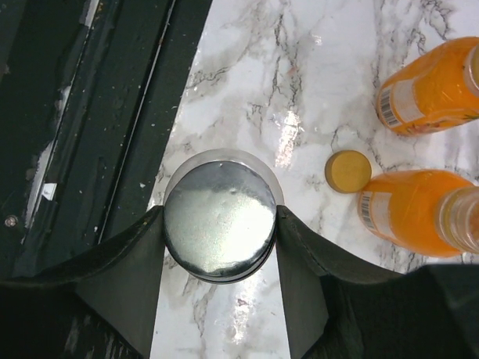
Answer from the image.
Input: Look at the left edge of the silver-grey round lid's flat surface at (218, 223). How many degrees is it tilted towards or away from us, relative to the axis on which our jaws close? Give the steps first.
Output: Normal (right, down, forward): [-0.04, -0.26, -0.97]
Line between the fingertips: [1.00, -0.01, 0.02]
Result: 3° away from us
